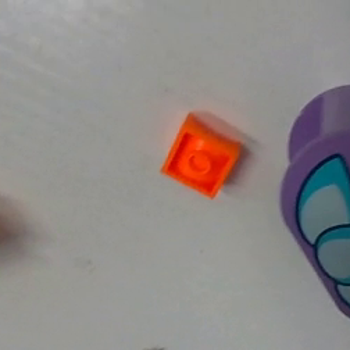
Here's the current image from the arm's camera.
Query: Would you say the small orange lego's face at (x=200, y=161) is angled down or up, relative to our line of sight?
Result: down
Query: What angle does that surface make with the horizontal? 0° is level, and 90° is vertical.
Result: 9°
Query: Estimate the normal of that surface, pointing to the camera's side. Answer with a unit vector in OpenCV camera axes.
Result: [-0.20, 0.30, -0.93]
